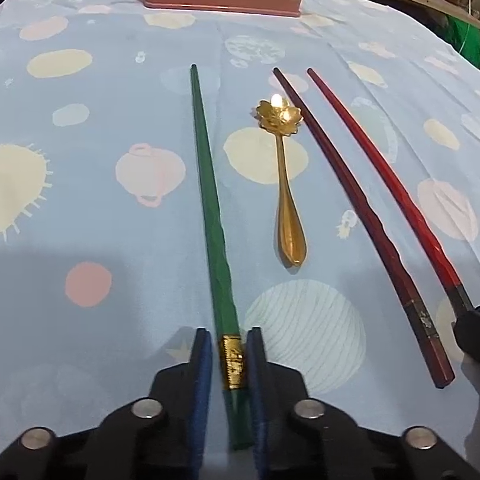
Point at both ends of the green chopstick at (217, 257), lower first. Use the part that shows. (244, 448) and (192, 65)
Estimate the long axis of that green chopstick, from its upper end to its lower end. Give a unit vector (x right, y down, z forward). x=0.15, y=0.81, z=-0.57
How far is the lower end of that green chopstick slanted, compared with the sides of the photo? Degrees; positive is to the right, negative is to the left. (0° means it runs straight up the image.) 8
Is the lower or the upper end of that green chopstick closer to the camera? lower
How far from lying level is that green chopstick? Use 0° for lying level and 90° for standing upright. 0 degrees
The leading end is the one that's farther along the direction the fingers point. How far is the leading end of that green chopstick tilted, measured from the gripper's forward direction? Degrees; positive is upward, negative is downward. 39
